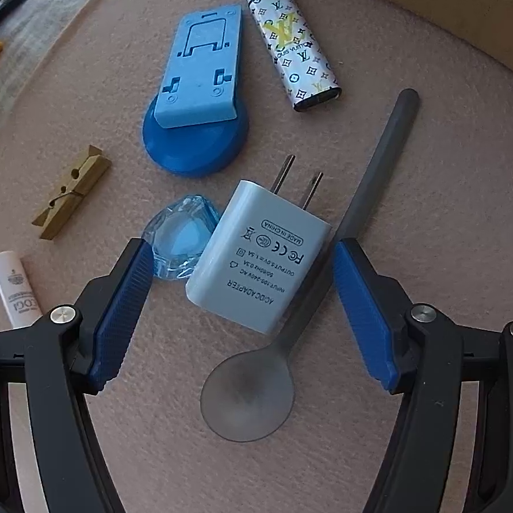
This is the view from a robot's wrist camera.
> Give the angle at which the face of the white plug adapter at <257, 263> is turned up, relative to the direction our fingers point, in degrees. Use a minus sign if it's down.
18
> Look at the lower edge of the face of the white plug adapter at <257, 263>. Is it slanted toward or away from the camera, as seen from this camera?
Away.
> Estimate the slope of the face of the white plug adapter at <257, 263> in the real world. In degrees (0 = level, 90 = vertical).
32 deg.
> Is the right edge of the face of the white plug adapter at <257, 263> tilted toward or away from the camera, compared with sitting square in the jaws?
Away.
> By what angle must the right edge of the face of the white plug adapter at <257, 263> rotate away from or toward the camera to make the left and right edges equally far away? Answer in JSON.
{"turn": "toward", "degrees": 13}
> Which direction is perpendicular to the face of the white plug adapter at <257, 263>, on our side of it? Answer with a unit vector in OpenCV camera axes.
x=0.22, y=0.24, z=-0.95
